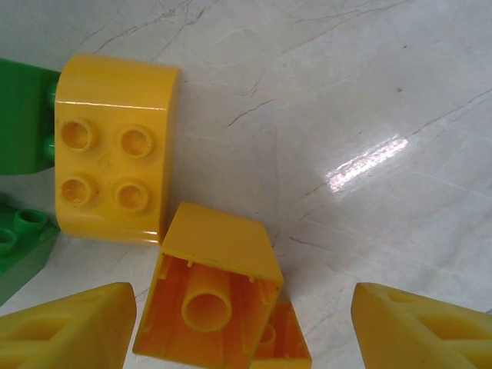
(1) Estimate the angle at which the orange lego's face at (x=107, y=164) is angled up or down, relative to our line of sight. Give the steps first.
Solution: Normal (right, down, forward): [0.11, 0.25, -0.96]
Result: Down by 12 degrees.
